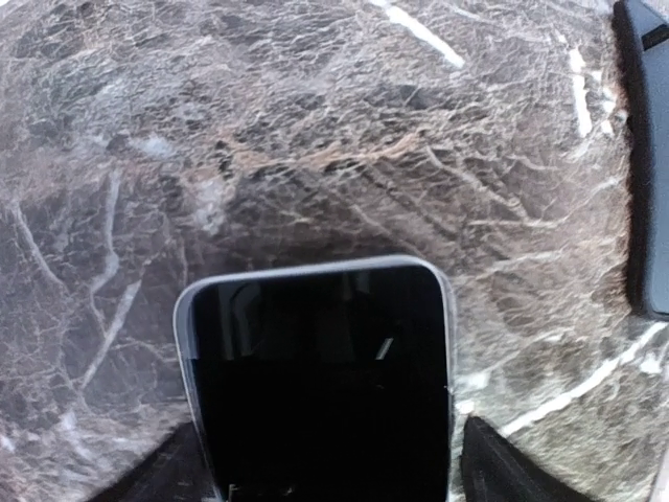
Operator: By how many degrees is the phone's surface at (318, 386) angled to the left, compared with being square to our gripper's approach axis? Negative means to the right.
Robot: -4
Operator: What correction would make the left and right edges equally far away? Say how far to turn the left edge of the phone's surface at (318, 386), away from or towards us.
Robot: turn it away from us by 2°
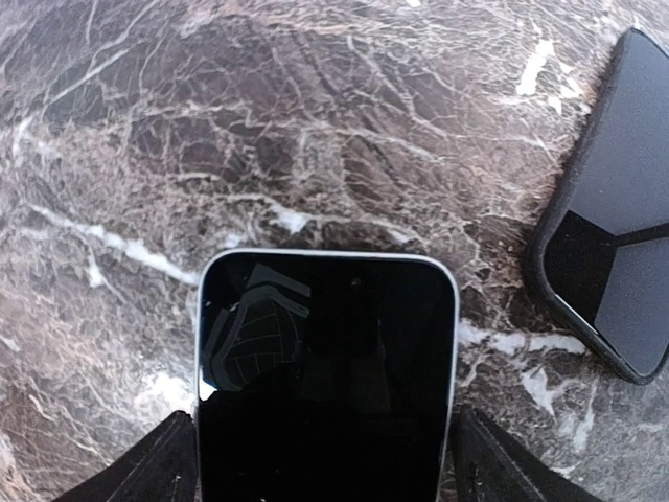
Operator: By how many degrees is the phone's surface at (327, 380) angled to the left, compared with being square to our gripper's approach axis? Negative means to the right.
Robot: 2
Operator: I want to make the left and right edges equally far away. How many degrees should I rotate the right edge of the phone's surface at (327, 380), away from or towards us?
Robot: turn it away from us by 1°
